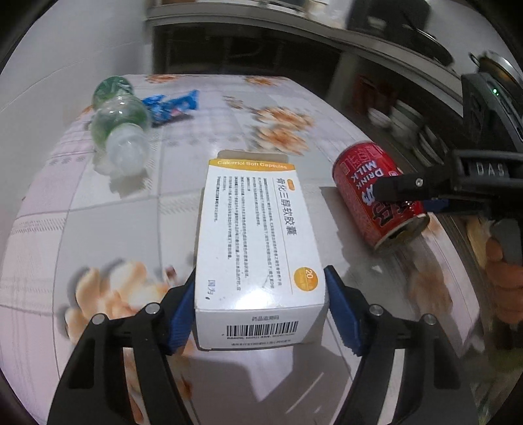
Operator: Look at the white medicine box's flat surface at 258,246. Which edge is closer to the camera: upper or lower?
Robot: lower
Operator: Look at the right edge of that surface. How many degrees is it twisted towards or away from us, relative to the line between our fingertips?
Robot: away by 9°
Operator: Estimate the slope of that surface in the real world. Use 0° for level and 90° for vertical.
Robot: 1°
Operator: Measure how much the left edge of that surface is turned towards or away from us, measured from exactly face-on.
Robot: towards by 10°
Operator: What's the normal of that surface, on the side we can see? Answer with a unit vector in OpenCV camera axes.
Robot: (0.17, -0.63, -0.76)
